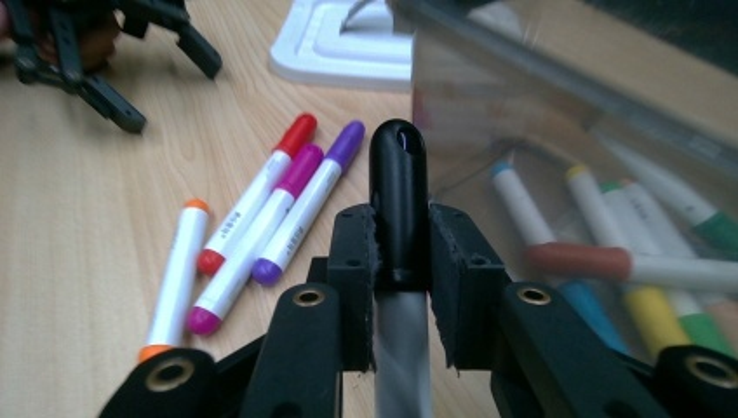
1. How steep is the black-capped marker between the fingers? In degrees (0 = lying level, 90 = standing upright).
24°
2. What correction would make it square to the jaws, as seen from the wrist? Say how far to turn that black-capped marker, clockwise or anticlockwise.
turn it clockwise by 3°
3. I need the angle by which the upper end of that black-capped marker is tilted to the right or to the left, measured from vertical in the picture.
to the left by 3°
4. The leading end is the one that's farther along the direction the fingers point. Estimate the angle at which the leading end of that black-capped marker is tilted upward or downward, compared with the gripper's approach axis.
upward by 57°
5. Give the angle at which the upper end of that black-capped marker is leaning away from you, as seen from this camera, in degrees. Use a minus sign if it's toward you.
17
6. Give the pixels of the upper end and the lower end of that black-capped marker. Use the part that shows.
(396, 118) and (406, 290)
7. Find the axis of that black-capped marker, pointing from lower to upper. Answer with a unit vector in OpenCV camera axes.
x=-0.03, y=-0.96, z=0.27
